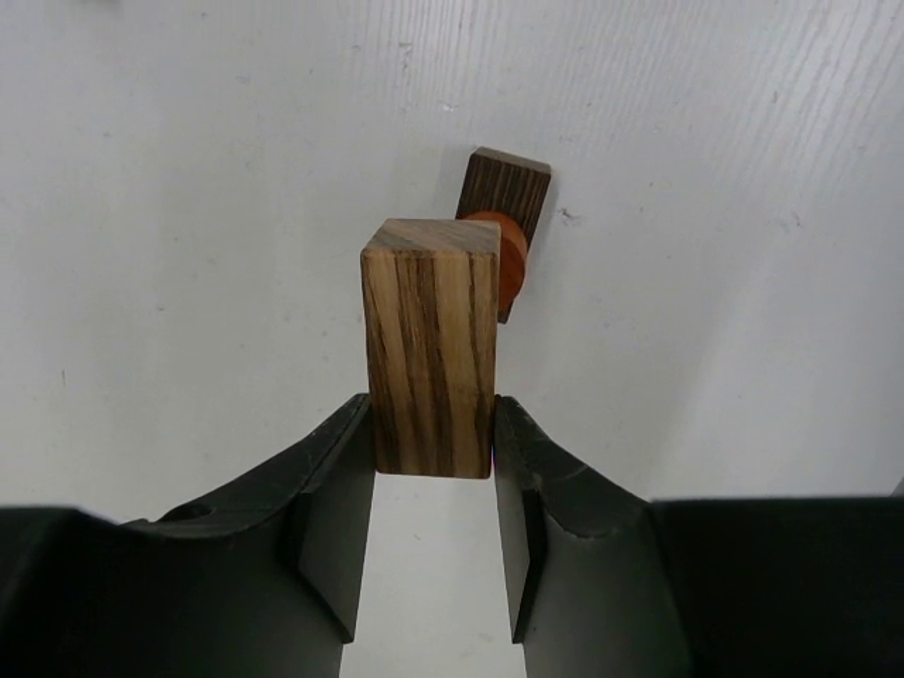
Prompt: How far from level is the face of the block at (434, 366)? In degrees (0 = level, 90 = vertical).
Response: 5 degrees

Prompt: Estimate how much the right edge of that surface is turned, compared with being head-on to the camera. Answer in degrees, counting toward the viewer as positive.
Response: 6

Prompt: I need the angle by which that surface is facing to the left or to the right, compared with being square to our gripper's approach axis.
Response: to the left by 4 degrees

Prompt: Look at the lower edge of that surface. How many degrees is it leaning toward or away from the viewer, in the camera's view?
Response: away from the viewer by 29 degrees

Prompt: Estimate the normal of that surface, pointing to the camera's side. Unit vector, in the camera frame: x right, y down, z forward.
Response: [-0.07, 0.44, -0.90]

